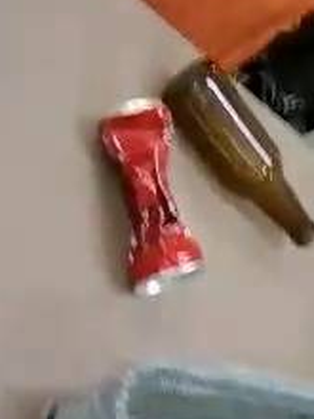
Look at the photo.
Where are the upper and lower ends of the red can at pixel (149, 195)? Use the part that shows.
(131, 100) and (170, 289)
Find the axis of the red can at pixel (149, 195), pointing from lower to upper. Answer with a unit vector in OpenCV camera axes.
(-0.23, -0.91, 0.35)
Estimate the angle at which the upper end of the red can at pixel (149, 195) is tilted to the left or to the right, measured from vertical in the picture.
Left by 12 deg.
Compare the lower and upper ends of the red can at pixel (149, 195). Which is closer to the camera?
Lower.
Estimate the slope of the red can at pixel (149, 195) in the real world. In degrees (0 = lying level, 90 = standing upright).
1 deg.
